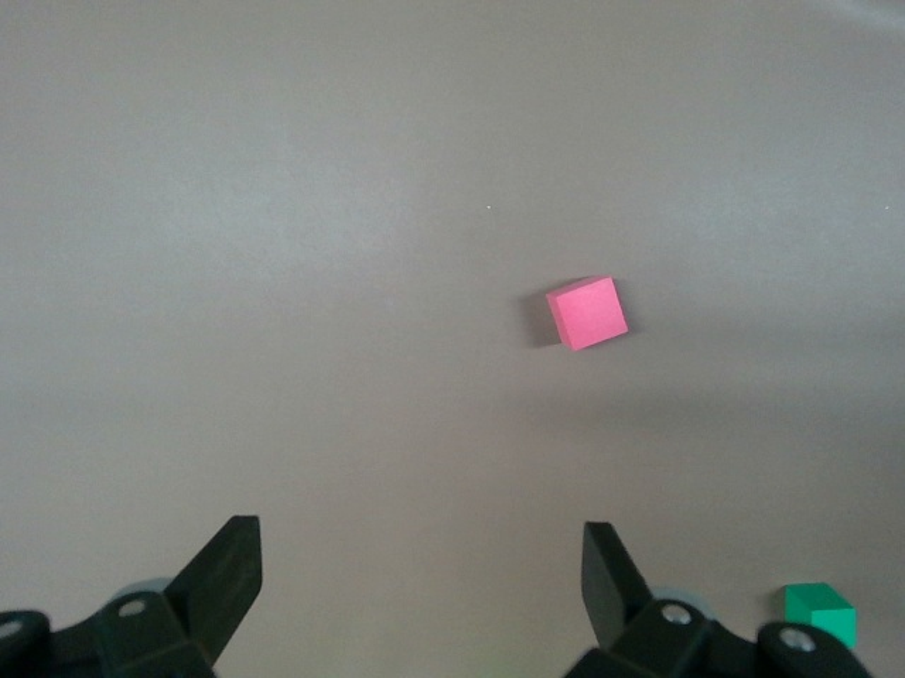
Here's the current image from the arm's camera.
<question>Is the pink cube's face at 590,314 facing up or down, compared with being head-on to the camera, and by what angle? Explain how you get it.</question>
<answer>Normal (right, down, forward): x=-0.04, y=0.13, z=-0.99
Result: down by 5 degrees</answer>
